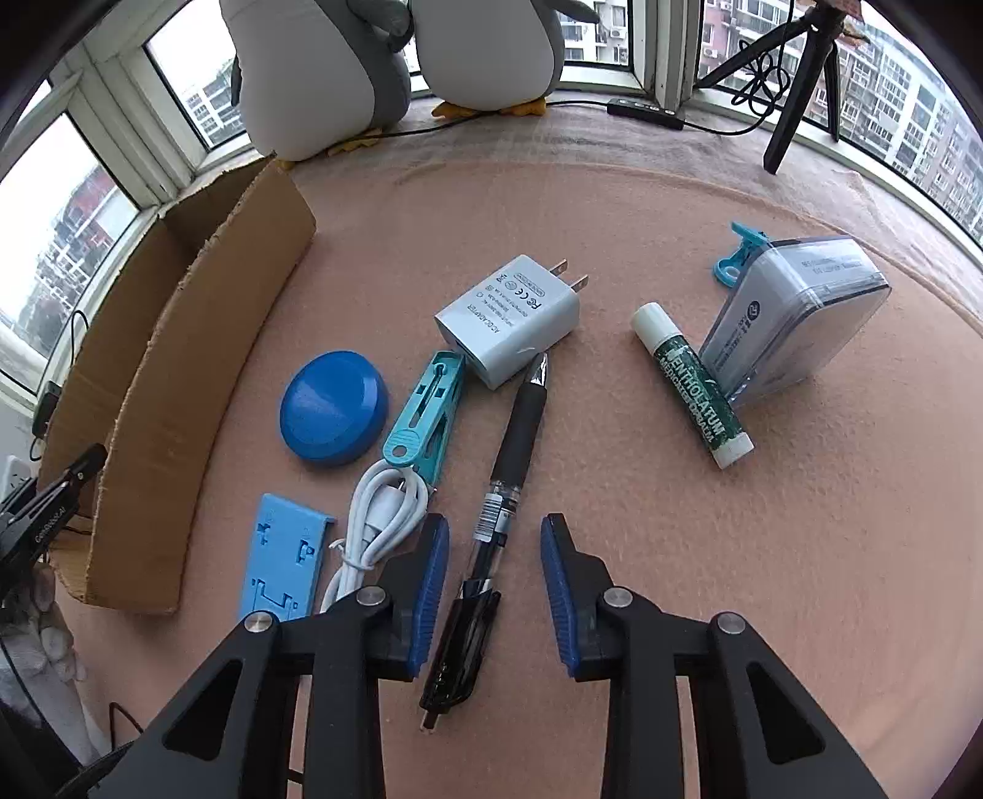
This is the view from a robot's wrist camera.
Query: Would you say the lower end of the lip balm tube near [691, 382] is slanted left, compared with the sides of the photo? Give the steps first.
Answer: Ends: lower [735, 462]; upper [641, 306]
Result: no
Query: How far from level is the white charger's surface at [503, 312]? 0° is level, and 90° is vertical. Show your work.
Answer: Normal (right, down, forward): x=-0.16, y=-0.41, z=-0.90
Up: x=-0.14, y=-0.43, z=-0.89
Result: 1 deg
